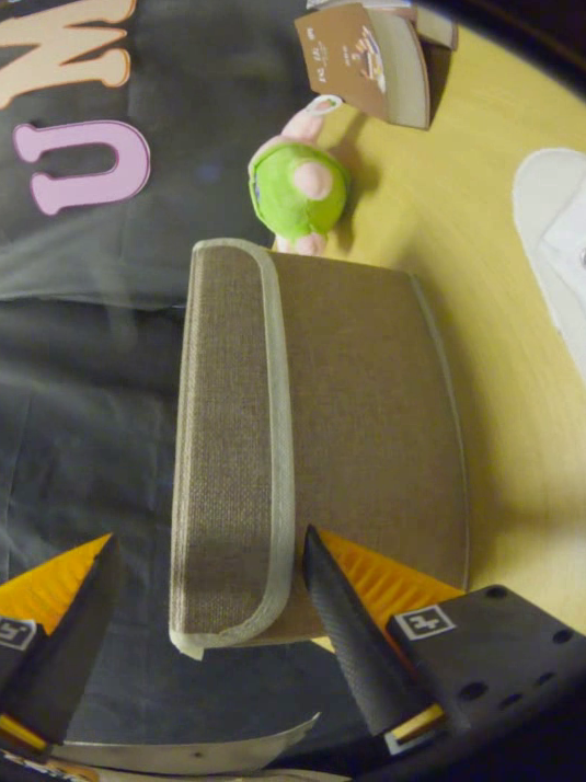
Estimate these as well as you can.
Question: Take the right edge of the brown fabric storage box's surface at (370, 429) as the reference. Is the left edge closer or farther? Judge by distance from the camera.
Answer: closer

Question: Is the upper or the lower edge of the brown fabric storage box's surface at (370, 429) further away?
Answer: upper

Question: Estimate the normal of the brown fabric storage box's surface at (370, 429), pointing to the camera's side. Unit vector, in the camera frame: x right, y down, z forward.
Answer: (0.39, -0.41, -0.82)

